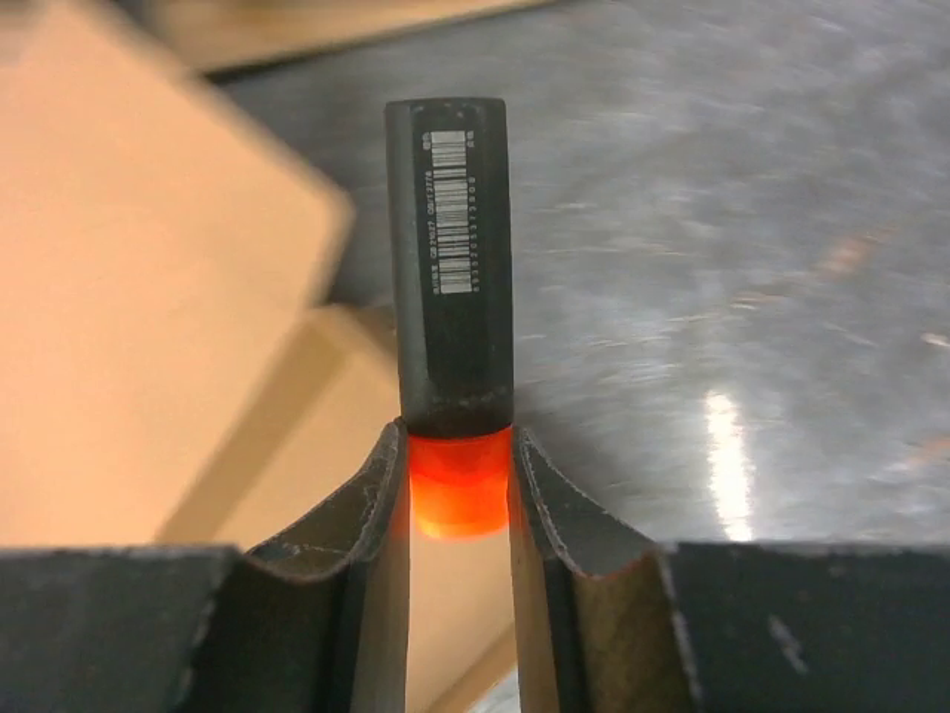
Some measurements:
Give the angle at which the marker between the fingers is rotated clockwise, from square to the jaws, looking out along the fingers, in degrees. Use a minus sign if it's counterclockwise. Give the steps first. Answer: Ends: upper <446, 98>; lower <462, 537>
Axis, lower to upper (right, down, forward): x=-0.03, y=-0.98, z=-0.22
Fingers: x=-0.01, y=-0.76, z=0.65
Result: -2
